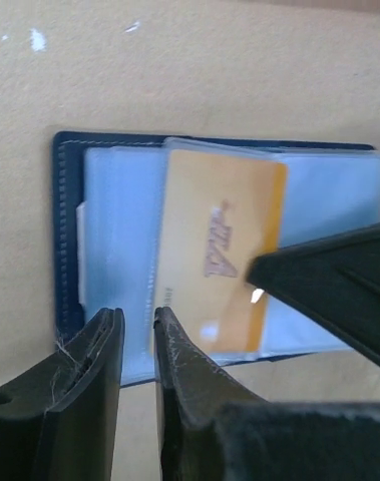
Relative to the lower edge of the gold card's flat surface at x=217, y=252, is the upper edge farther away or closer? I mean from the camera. Closer.
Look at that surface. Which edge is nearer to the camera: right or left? The left edge.
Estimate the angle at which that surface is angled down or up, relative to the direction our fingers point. Up by 36 degrees.
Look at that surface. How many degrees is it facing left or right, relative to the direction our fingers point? Right by 23 degrees.
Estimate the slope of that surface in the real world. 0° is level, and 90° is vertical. 6 degrees.
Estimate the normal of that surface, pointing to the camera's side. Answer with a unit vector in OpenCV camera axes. (0.39, 0.19, -0.90)
